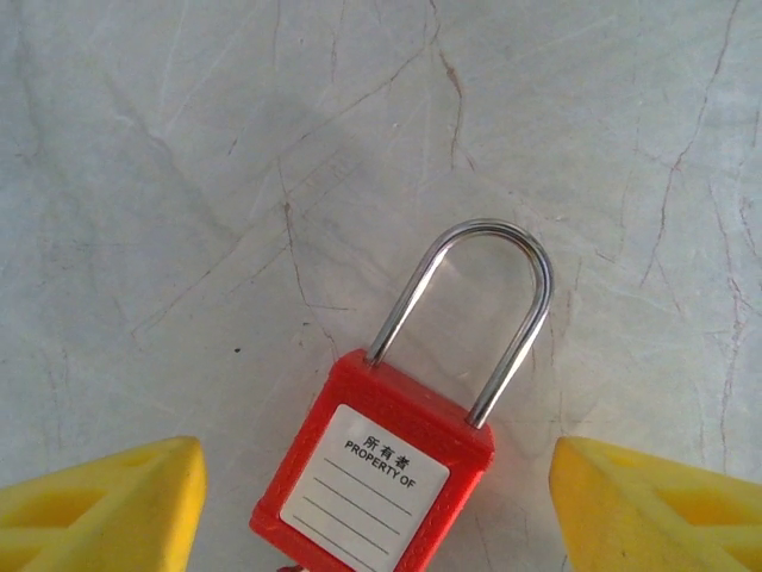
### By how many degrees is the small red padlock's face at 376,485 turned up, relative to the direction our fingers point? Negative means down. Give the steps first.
Normal (right, down, forward): [-0.19, -0.02, -0.98]
Fingers: [-0.02, -0.44, 0.90]
Result: 27

